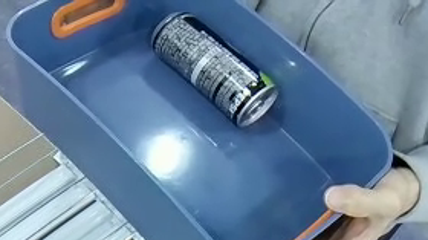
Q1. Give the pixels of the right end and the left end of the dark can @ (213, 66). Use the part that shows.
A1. (264, 113) and (160, 22)

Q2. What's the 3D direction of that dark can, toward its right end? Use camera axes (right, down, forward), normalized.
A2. [0.67, 0.66, -0.33]

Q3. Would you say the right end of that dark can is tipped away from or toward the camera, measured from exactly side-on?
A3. toward

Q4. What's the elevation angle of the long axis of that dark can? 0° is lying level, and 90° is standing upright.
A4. 0°

